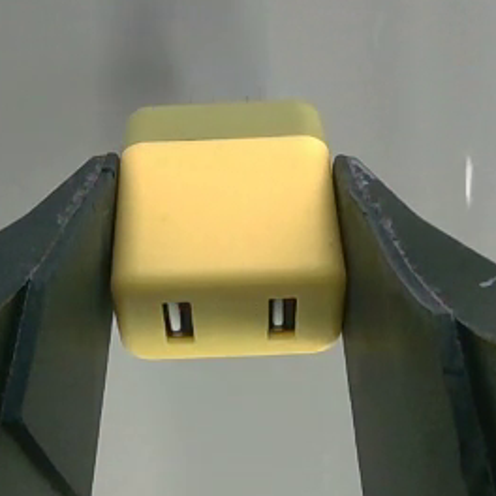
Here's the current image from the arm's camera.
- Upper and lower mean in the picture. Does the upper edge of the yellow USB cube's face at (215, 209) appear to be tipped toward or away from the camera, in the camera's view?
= Away.
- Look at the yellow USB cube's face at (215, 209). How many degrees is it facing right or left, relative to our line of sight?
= 4° left.
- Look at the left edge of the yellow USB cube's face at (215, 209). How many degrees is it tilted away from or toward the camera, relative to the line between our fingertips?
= 2° away.
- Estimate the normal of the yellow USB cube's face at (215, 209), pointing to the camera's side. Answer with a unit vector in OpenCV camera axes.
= x=-0.02, y=-0.52, z=-0.85
